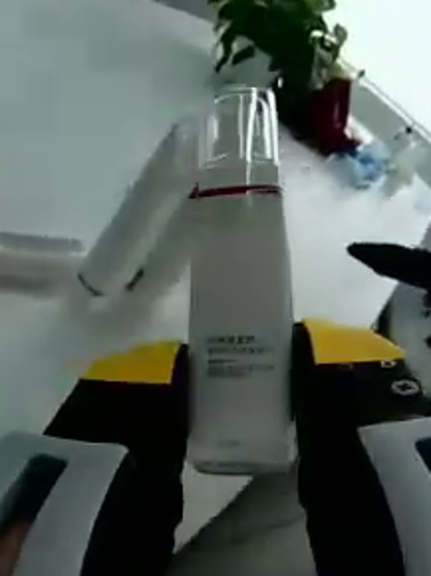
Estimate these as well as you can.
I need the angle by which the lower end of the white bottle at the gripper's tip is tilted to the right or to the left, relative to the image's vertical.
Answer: 0 degrees
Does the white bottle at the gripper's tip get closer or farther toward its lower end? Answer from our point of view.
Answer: closer
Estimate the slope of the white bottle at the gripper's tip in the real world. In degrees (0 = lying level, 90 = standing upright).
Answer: 28 degrees
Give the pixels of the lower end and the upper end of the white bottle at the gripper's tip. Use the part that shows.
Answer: x=239, y=473 and x=236, y=88
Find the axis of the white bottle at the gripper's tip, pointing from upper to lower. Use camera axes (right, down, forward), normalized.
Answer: x=-0.01, y=0.98, z=-0.18
